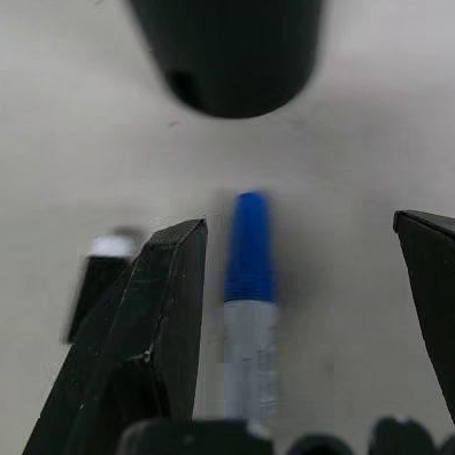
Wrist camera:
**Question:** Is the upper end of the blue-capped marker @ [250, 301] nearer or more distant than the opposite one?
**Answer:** More distant.

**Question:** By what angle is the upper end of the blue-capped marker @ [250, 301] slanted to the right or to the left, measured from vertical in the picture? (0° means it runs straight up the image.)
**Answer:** 0 degrees.

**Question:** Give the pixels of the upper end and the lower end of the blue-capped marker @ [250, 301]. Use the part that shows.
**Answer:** [250, 193] and [249, 422]

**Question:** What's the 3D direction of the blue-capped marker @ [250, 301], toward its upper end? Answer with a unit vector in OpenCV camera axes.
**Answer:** [0.03, -0.91, 0.41]

